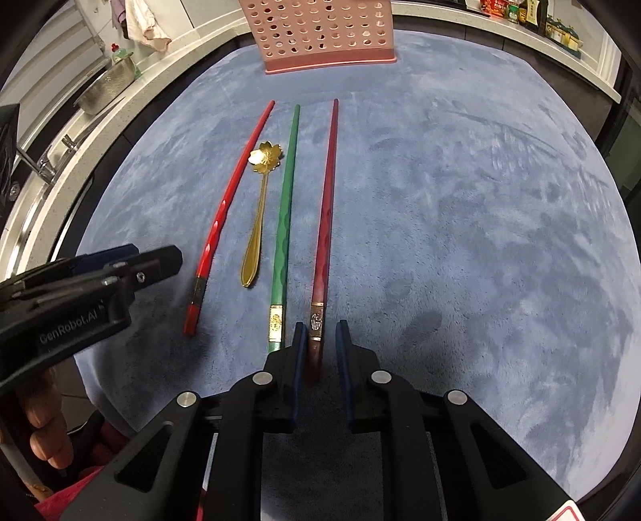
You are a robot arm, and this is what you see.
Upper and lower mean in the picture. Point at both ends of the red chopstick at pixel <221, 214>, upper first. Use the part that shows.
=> <273, 100> and <188, 335>
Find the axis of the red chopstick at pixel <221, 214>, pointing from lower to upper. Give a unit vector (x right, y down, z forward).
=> x=0.13, y=-0.92, z=0.38
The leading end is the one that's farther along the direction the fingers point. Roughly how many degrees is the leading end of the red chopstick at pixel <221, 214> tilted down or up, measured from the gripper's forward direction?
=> 55° up
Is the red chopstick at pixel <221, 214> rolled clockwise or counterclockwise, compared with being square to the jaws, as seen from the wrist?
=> clockwise
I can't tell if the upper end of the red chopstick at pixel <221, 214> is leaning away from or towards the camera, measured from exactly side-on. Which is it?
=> away from the camera
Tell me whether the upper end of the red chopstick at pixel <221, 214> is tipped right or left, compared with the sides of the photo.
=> right
